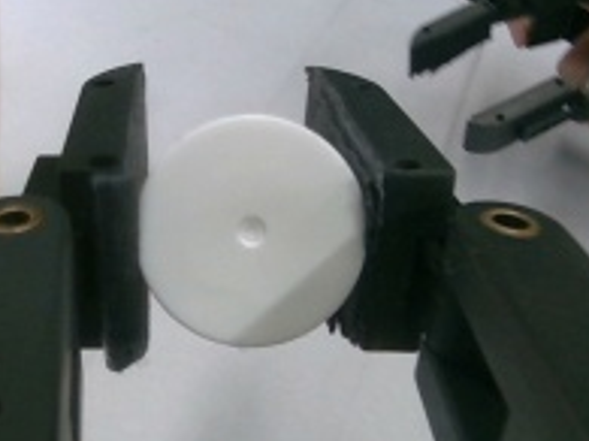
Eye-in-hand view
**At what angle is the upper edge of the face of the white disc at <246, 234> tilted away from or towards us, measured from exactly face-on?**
3° towards.

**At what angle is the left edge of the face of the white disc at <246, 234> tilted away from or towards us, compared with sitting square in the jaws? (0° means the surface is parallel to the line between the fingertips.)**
1° away.

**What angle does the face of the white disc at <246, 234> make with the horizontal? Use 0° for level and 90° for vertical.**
41°.

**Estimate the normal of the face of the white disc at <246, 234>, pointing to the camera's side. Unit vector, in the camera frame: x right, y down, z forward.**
(0.15, 0.03, -0.99)

